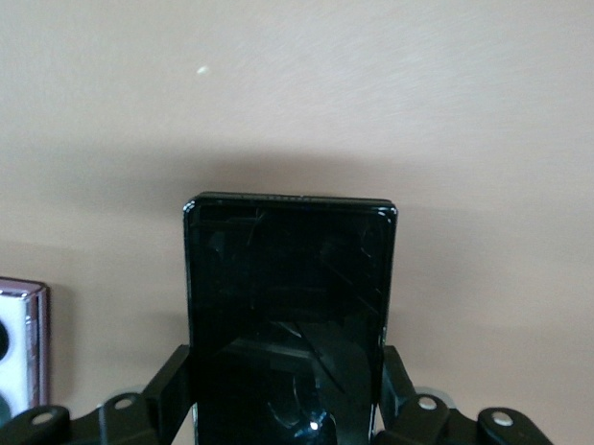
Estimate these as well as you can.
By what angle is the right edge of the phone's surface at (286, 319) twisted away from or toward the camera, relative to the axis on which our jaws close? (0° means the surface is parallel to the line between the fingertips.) toward by 3°
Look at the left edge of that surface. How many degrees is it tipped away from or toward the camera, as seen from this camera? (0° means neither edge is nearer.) away by 7°
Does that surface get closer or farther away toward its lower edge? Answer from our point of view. farther away
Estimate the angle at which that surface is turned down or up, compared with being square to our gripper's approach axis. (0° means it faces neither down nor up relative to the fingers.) down by 6°
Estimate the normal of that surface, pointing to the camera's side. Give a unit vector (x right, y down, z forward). x=-0.09, y=0.20, z=-0.98
